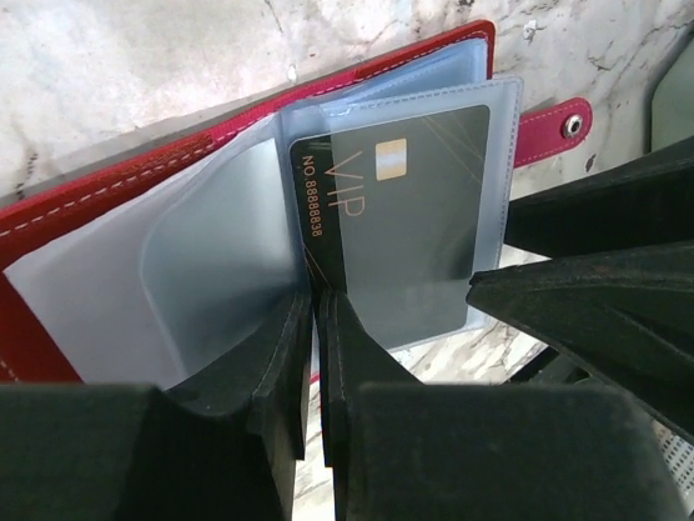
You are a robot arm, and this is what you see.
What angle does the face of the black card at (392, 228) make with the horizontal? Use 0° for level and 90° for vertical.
22 degrees
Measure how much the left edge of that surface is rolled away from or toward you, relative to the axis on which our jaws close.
toward me by 16 degrees
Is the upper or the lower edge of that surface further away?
the lower edge
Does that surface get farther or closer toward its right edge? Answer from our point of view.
farther
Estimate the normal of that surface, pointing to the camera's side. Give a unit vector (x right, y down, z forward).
(0.28, 0.58, -0.76)
